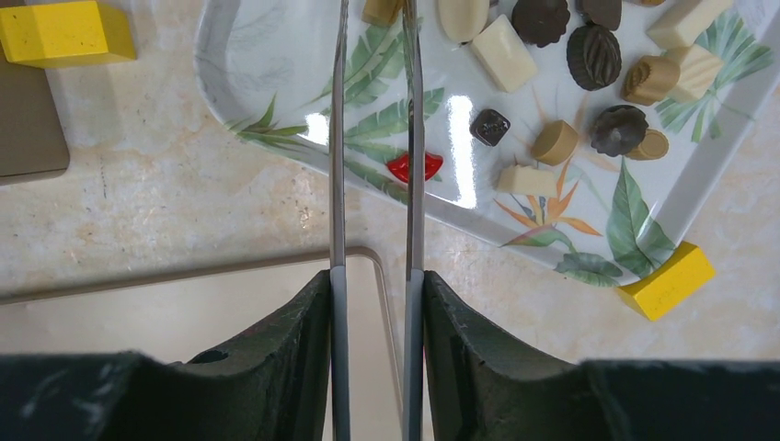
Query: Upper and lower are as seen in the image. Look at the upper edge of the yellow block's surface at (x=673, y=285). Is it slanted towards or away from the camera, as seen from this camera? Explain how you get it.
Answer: Normal (right, down, forward): [0.04, 0.21, -0.98]
Result: Towards
